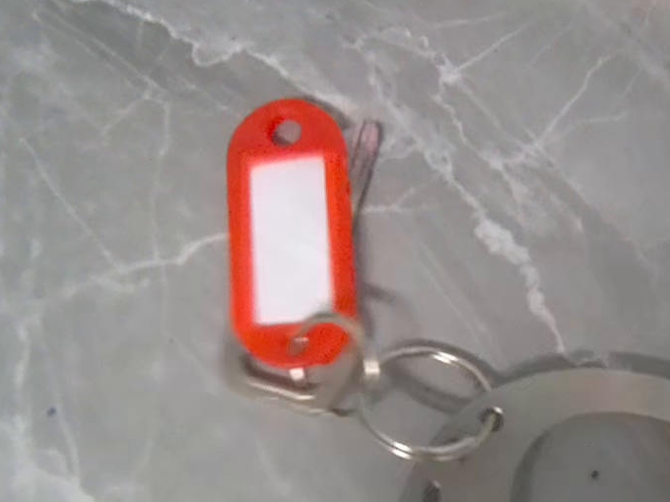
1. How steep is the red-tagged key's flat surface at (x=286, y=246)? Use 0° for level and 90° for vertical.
2°
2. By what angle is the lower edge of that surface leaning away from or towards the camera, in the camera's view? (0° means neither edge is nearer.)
towards by 26°
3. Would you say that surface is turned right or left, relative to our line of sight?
left
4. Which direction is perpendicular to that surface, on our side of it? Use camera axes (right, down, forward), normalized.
(-0.20, -0.42, -0.88)
